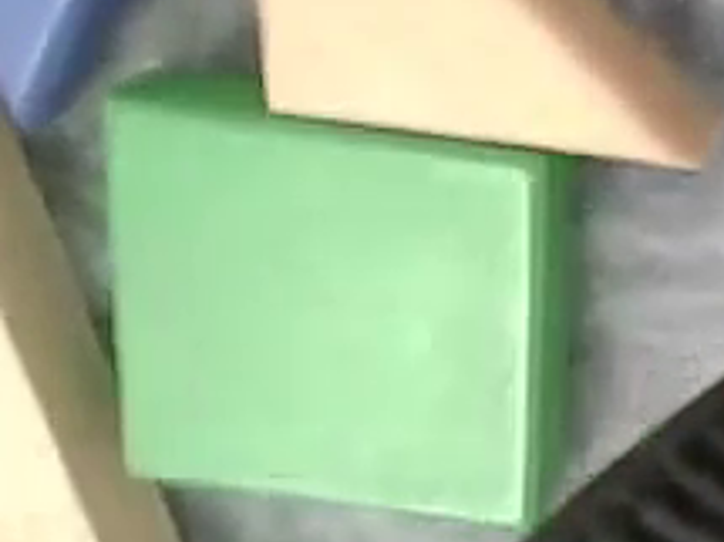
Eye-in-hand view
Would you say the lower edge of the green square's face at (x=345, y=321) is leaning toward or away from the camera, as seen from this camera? away from the camera
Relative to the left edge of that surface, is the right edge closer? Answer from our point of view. yes
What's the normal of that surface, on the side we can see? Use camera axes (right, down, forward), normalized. x=-0.42, y=0.43, z=-0.80
